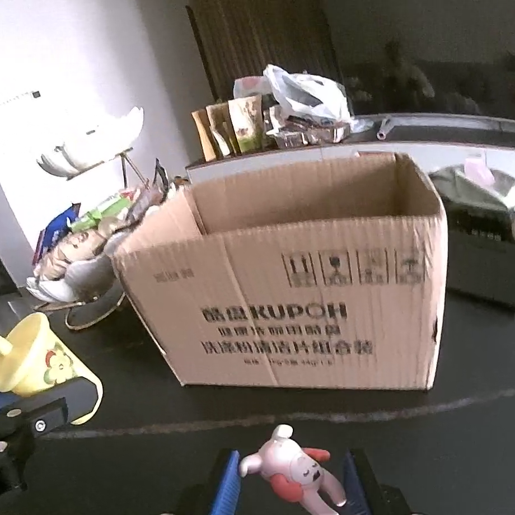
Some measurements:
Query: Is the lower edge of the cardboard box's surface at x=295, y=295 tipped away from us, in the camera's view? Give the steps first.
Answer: Normal (right, down, forward): [-0.27, 0.54, -0.80]
Result: yes
